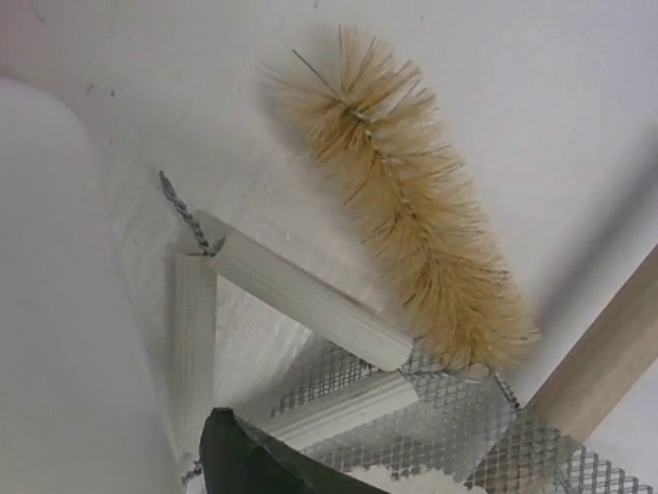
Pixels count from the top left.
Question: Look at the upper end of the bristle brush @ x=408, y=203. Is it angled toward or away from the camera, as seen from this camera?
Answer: Toward.

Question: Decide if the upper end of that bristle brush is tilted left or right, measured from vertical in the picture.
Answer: Left.

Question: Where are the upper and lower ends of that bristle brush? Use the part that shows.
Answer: x=317, y=35 and x=500, y=376

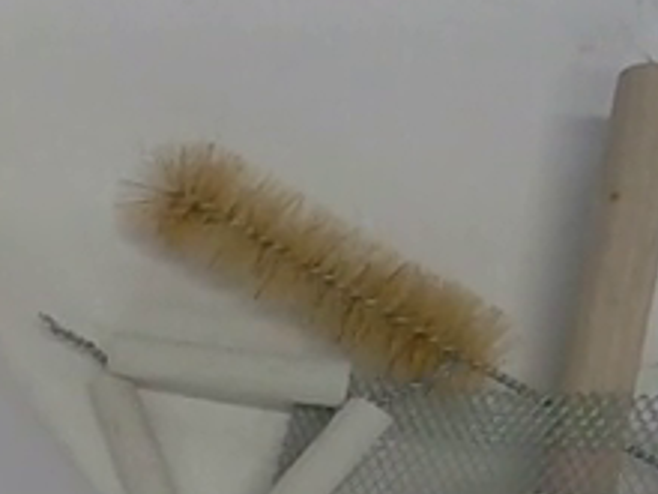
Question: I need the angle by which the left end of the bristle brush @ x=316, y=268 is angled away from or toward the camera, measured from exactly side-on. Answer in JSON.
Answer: {"direction": "away", "degrees": 9}

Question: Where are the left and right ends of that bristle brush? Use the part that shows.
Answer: x=152, y=169 and x=491, y=374

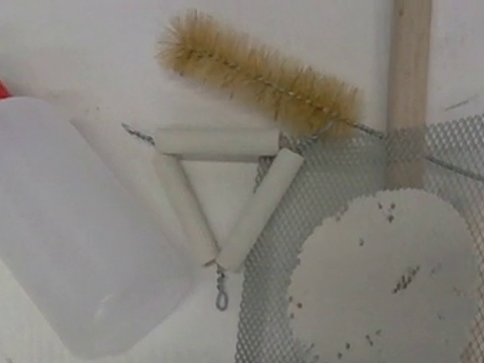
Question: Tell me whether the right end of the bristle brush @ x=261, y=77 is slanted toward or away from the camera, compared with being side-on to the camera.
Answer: Toward.

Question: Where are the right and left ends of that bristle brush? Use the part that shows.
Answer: x=357, y=121 and x=163, y=32

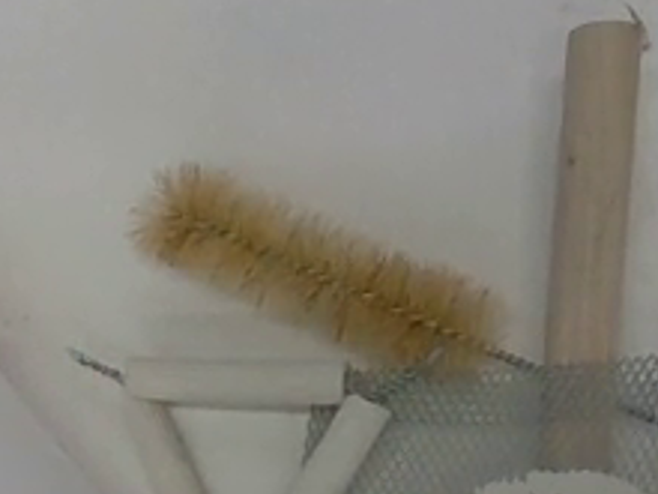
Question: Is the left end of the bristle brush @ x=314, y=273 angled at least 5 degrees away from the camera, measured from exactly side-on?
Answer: Yes.

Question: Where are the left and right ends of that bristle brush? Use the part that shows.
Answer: x=143, y=200 and x=493, y=351

